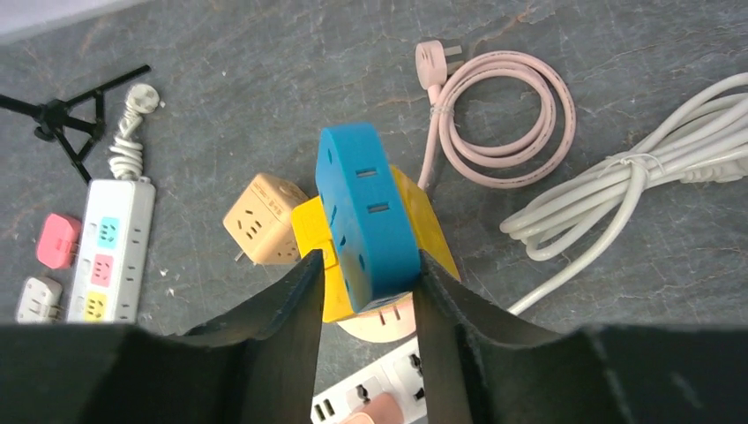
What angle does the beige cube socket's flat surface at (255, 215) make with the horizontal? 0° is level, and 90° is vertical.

2°

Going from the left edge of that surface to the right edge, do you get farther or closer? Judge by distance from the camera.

closer

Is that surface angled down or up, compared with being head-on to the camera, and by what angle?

9° up

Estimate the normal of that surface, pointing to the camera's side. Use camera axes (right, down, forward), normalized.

(-0.41, -0.12, -0.90)

